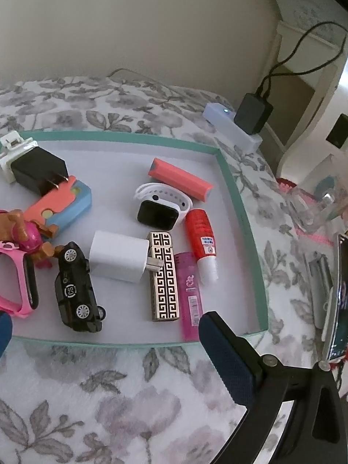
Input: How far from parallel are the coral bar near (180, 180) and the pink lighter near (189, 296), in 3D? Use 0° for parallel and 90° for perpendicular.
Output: 62°
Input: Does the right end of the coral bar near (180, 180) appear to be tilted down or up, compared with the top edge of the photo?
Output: down
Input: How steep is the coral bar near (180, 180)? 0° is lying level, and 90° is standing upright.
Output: 2°
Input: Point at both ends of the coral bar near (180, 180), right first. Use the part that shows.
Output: (209, 195) and (150, 165)
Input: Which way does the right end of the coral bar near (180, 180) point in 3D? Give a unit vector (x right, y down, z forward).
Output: (0.88, 0.46, 0.09)
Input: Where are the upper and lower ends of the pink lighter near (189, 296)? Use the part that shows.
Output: (185, 252) and (191, 341)
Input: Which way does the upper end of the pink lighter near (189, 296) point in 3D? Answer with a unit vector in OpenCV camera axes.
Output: (-0.11, -0.90, 0.42)
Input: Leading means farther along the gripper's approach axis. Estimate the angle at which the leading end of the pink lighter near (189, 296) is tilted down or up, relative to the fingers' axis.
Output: up by 53°
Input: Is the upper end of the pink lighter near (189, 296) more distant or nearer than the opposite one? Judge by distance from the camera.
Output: more distant
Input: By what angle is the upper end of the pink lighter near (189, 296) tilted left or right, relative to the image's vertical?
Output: left by 4°
